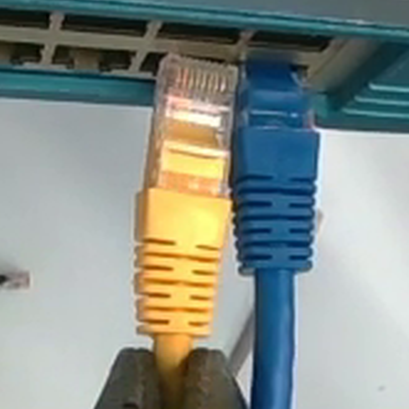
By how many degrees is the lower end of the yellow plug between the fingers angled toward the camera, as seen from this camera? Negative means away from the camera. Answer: 16
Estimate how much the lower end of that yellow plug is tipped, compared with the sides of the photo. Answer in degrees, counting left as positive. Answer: 5
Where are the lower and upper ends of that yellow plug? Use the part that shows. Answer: (175,340) and (199,58)
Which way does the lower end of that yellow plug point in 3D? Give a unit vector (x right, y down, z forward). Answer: [-0.08, 0.96, -0.27]
